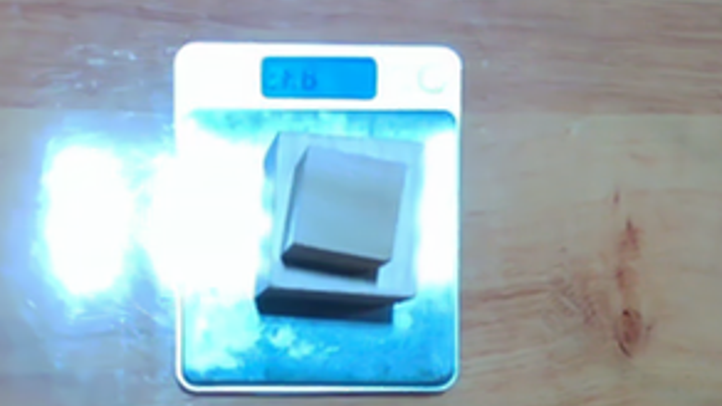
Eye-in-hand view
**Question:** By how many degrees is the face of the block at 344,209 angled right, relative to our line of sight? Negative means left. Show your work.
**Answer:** Normal (right, down, forward): (0.15, -0.14, -0.98)
Result: 8

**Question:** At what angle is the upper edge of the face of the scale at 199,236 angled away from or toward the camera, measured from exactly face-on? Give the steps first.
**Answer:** Normal (right, down, forward): (0.15, -0.17, -0.97)
Result: Away from the camera by 8°

